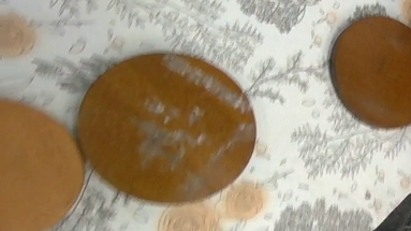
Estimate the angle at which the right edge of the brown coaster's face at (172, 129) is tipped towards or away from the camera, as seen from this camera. Away from the camera by 5 degrees.
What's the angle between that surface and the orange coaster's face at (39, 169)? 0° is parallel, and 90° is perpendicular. 1 degree.
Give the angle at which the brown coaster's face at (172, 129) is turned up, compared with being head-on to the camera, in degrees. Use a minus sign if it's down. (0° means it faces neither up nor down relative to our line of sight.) 8
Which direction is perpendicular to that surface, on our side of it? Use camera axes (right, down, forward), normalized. (0.15, -0.16, -0.98)
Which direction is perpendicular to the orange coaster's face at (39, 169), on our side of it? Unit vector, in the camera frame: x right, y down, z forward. (0.14, -0.16, -0.98)
